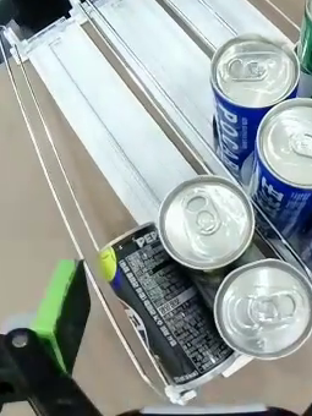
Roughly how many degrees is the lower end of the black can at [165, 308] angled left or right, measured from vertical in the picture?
30° right.
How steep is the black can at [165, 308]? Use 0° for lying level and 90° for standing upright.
7°.
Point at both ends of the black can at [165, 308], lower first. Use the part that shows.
[208, 380] and [124, 234]
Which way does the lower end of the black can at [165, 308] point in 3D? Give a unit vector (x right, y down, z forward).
x=0.47, y=0.86, z=-0.18
